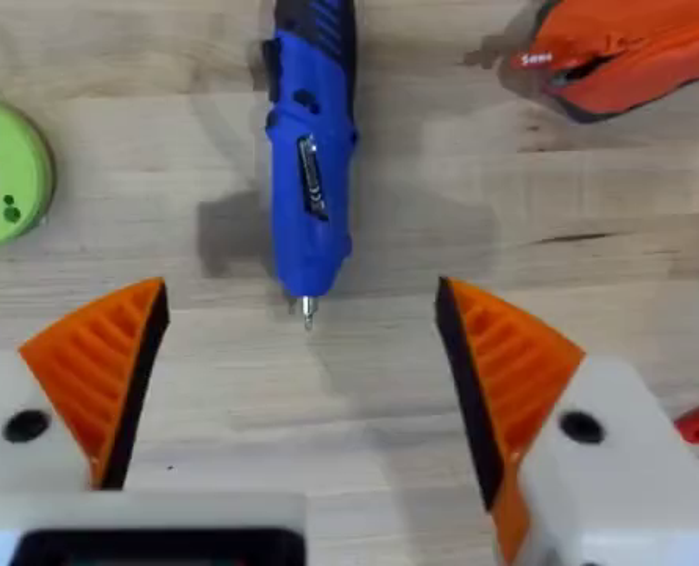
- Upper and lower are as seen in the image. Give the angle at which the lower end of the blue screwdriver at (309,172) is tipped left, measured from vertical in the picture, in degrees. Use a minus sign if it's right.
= 1
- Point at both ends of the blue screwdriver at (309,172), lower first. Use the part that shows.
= (308,329) and (311,0)
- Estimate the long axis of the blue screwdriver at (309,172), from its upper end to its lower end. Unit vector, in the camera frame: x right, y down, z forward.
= x=-0.02, y=0.98, z=0.19
